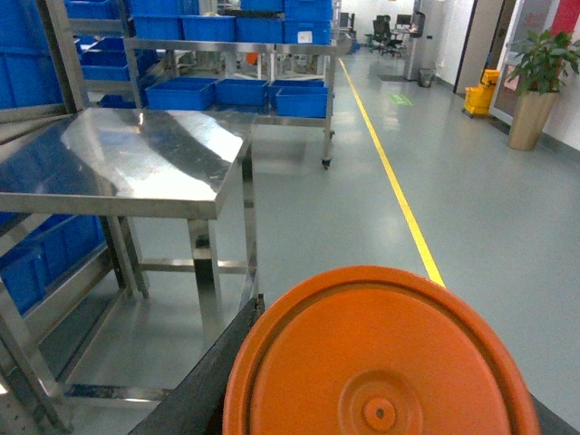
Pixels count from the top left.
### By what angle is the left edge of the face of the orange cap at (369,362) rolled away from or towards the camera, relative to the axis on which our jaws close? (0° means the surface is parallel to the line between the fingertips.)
4 degrees away

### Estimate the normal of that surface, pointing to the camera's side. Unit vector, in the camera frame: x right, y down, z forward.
[-0.09, -0.30, -0.95]

